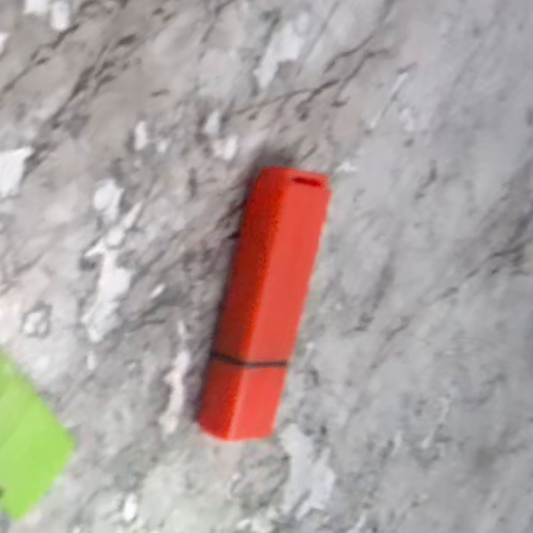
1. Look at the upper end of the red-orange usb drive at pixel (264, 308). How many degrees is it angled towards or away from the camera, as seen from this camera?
6 deg towards.
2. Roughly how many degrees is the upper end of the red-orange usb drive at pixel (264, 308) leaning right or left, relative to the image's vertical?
15 deg right.
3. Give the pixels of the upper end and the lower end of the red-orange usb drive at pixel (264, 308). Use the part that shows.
(300, 170) and (229, 441)
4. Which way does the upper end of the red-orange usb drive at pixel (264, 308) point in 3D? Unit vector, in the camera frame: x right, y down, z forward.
(0.22, -0.97, -0.06)
